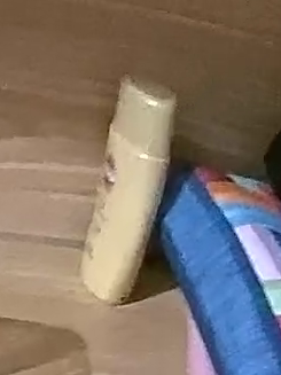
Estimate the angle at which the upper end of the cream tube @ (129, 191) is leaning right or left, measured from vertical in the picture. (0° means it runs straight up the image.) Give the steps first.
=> Ends: upper (149, 82); lower (100, 299)
Result: right by 13°
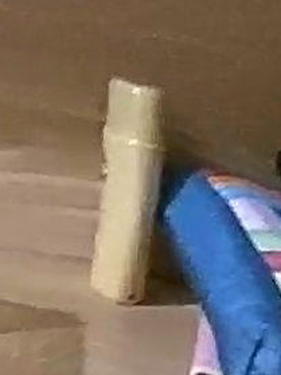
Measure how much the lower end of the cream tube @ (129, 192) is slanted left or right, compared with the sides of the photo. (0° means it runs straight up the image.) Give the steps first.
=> Ends: lower (116, 305); upper (136, 81)
Result: left by 5°
